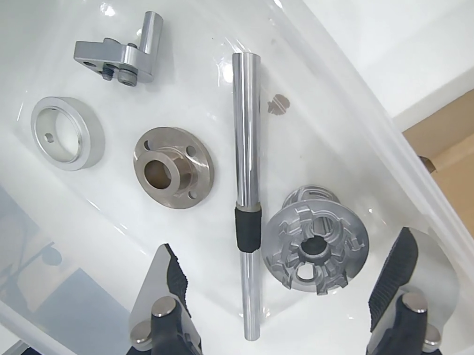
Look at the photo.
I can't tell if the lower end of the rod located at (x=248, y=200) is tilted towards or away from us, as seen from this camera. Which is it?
away

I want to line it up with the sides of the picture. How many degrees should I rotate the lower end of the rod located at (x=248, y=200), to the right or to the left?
turn it 1 degree left

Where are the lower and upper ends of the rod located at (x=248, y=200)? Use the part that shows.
(x=252, y=340) and (x=245, y=52)

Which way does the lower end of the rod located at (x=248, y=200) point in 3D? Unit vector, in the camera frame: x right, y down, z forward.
(0.02, 0.98, 0.21)

